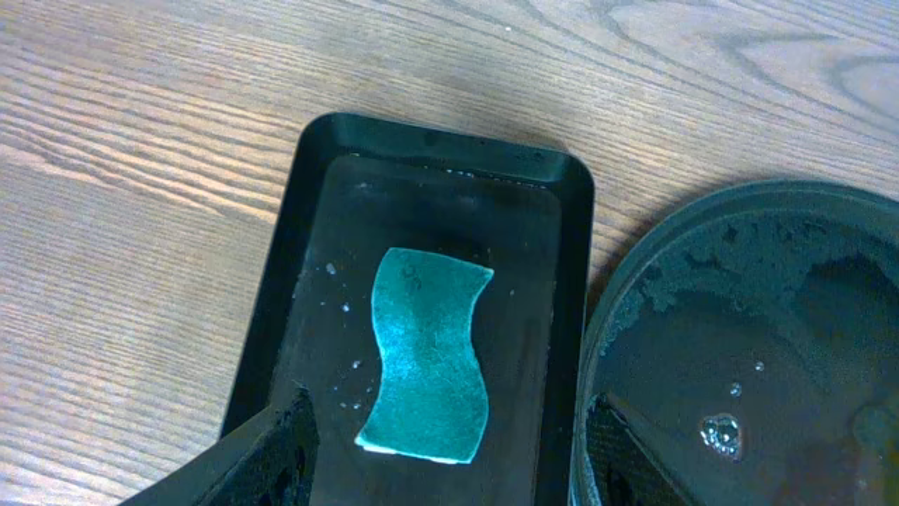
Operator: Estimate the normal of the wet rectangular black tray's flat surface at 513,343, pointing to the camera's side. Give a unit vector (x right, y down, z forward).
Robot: (0.07, -0.26, -0.96)
